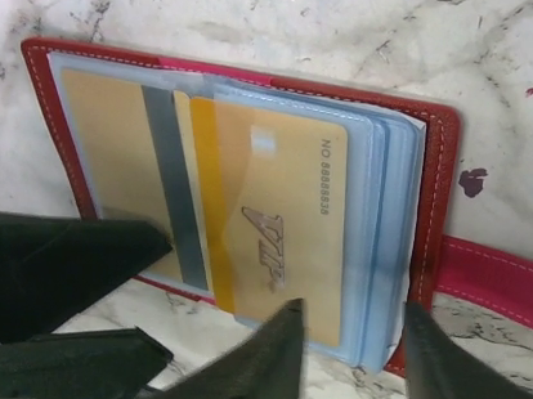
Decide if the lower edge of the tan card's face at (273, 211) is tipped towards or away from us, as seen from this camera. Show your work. Normal (right, down, forward): [-0.54, 0.41, -0.73]
Result: Away from us
